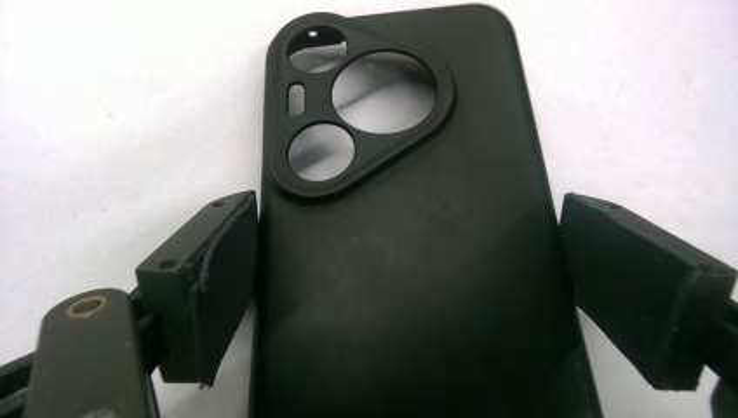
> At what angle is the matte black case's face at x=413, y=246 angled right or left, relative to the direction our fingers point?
Left by 2°
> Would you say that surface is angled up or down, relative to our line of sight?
Up
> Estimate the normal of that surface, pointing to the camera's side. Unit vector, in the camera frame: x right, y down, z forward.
x=-0.03, y=-0.27, z=-0.96
